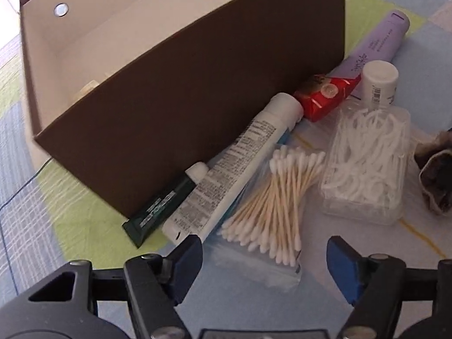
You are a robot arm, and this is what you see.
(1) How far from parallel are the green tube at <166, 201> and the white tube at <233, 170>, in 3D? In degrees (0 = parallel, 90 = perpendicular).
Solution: 9°.
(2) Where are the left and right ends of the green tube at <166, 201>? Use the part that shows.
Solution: <128, 238> and <205, 164>
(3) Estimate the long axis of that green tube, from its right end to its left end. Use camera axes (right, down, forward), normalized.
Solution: x=-0.73, y=0.68, z=-0.05
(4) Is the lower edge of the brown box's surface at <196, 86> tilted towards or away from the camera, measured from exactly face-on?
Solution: Away.
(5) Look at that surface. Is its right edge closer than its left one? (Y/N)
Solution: N
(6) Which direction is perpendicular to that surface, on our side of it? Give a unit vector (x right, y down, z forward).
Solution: x=0.56, y=0.63, z=-0.54
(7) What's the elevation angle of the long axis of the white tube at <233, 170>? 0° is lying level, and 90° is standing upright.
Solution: 8°.
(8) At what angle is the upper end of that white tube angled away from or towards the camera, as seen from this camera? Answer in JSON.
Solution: {"direction": "away", "degrees": 7}
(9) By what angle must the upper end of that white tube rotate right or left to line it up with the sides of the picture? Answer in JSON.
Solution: {"turn": "left", "degrees": 38}
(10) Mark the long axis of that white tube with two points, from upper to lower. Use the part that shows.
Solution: <291, 96> and <175, 245>
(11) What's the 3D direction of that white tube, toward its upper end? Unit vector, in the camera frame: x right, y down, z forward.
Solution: x=0.62, y=-0.78, z=0.11
